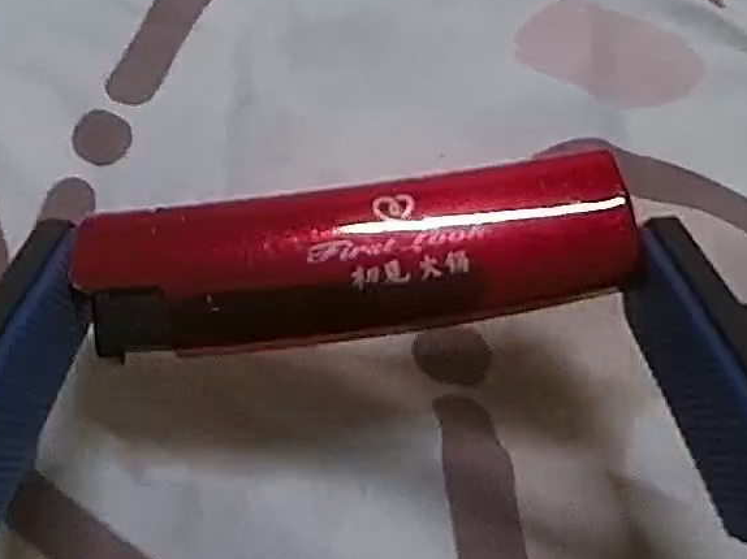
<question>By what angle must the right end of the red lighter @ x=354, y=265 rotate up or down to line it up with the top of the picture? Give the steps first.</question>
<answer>Ends: right x=634, y=214; left x=72, y=295
Result: turn it down by 8°</answer>
